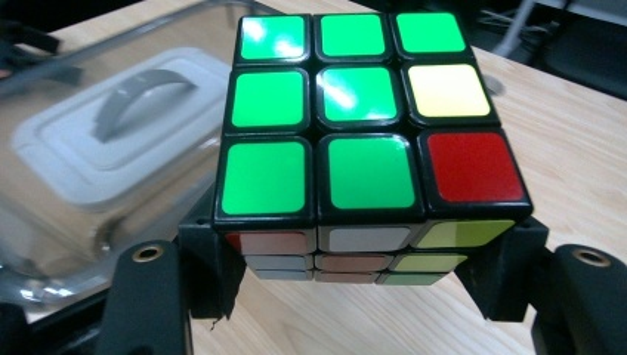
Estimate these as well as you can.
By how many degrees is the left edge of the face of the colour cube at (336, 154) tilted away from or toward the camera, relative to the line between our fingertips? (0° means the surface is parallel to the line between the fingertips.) 3 degrees away from the camera
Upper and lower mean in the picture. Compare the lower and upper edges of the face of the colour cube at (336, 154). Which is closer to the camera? the lower edge
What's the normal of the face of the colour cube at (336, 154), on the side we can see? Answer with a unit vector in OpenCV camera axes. [-0.04, -0.40, -0.92]
